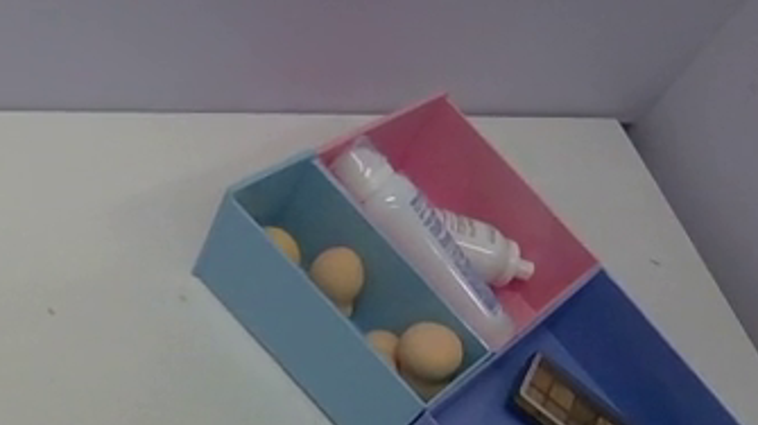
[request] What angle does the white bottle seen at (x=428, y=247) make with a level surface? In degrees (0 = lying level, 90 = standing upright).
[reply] 15 deg
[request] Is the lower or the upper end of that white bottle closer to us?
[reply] the upper end
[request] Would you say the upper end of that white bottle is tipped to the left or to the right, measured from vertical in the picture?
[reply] left
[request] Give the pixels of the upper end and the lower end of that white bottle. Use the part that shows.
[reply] (x=346, y=149) and (x=506, y=342)
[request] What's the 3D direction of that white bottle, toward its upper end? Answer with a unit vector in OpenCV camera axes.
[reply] (-0.66, -0.74, -0.13)
